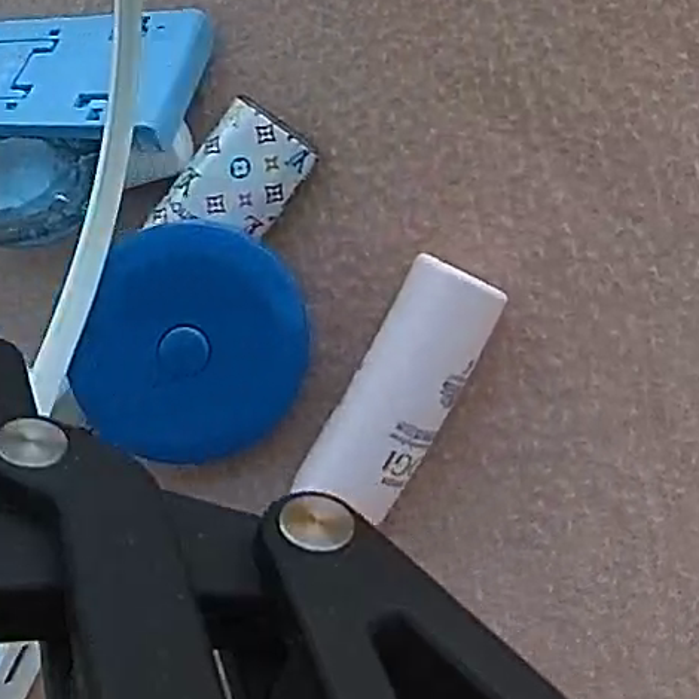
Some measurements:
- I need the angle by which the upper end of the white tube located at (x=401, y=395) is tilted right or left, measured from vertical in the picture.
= right by 30°
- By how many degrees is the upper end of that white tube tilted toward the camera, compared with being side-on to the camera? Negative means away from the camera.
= 7
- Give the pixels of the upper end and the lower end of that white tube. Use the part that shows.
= (x=468, y=273) and (x=327, y=513)
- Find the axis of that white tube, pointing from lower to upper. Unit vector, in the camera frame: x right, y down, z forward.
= (0.49, -0.87, -0.10)
